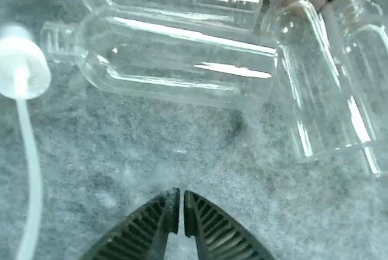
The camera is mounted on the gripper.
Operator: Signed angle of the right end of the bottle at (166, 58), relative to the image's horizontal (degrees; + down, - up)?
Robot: 10
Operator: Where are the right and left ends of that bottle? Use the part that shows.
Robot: (274, 77) and (41, 37)
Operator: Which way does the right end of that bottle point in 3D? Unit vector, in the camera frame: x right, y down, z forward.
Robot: [0.98, 0.12, 0.16]
